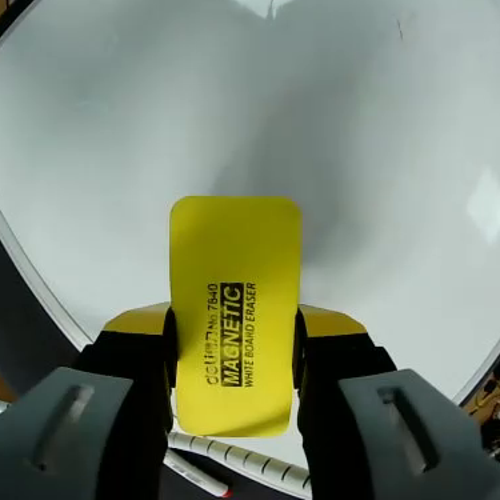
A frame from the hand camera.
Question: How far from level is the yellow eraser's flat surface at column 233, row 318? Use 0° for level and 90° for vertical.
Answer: 7°.

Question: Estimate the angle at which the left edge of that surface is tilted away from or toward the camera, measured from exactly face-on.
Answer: 1° toward the camera.

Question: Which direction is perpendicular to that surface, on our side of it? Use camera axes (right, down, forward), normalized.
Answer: x=0.07, y=0.02, z=-1.00

